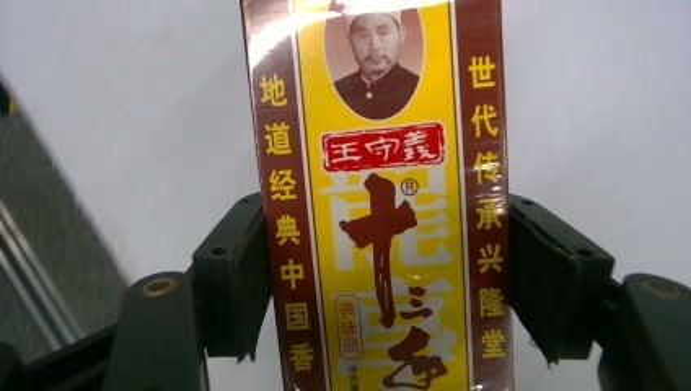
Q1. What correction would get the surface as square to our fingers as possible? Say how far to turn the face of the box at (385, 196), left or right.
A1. Turn it 1 degree right

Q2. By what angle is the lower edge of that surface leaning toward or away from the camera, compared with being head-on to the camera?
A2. 5 degrees away

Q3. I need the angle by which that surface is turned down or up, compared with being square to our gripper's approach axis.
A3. 13 degrees up

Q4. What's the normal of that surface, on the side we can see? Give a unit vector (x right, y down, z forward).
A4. [-0.01, 0.08, -1.00]

